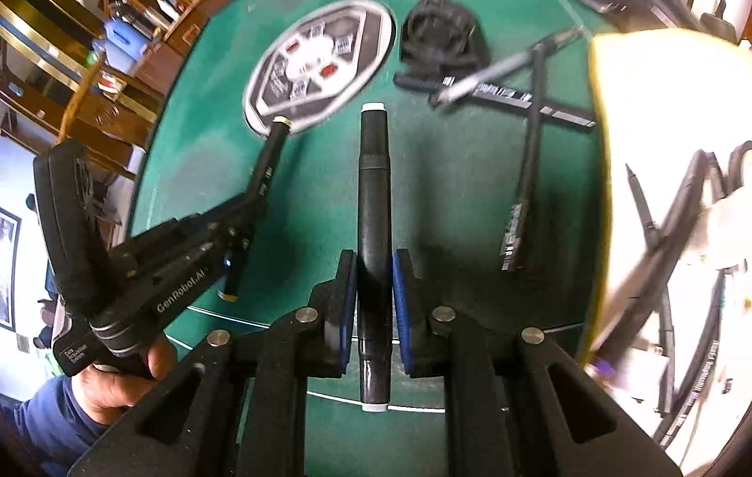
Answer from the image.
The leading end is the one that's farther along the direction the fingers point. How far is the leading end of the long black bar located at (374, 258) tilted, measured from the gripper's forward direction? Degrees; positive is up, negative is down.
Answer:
58
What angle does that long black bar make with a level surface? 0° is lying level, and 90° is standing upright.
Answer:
5°
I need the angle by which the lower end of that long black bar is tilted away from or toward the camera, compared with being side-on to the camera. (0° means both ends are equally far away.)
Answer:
toward by 3°
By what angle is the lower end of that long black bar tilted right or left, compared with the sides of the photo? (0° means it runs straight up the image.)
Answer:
0°
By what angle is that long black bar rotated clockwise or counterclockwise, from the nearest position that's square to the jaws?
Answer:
0°
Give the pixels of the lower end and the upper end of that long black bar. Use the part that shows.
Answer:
(375, 411) and (373, 104)
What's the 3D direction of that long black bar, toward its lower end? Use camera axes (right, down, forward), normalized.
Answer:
x=0.01, y=0.99, z=-0.10
